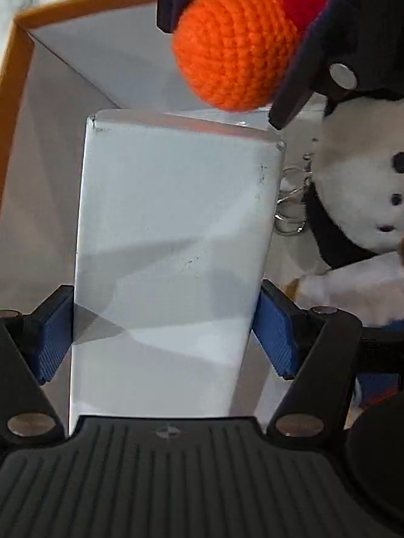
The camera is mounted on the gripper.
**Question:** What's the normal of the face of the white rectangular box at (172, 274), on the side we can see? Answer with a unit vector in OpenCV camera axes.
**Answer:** [0.03, 0.40, -0.92]

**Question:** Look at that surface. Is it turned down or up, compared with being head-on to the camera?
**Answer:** down

